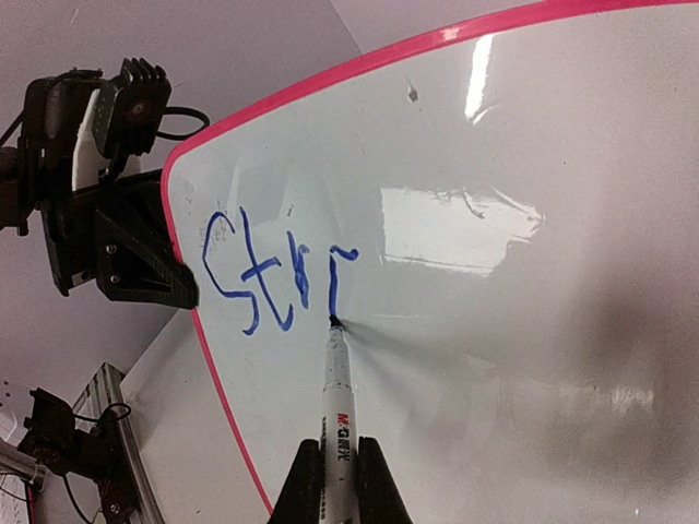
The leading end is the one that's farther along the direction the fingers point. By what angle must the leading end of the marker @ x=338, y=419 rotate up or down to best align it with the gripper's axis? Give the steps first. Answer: Ends: upper x=336, y=315; lower x=341, y=523
Axis, lower to upper (right, down, forward): x=-0.04, y=-0.43, z=0.90
Fingers: x=-0.02, y=-0.44, z=0.90
Result: Turn it 1 degree up.
